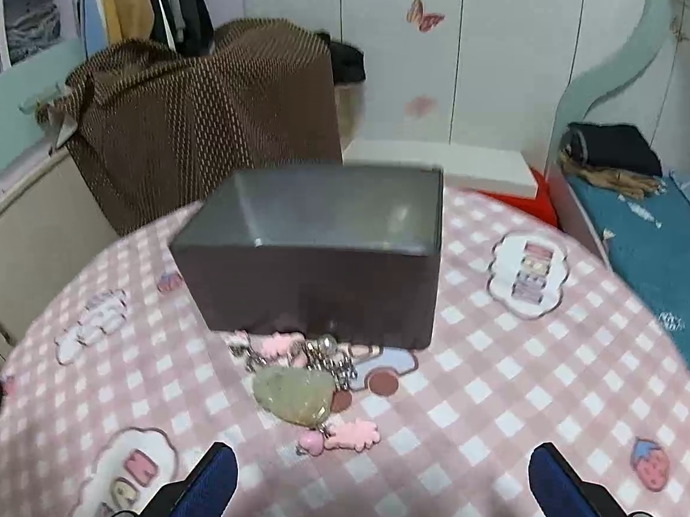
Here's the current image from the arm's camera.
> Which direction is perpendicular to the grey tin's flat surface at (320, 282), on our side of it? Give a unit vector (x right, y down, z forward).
[-0.21, 0.61, -0.76]
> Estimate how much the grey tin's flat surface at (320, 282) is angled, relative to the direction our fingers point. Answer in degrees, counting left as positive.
10
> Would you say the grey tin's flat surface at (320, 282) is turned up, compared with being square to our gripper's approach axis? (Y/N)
N
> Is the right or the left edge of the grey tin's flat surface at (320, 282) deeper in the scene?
Left
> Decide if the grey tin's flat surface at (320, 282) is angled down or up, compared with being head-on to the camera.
Down
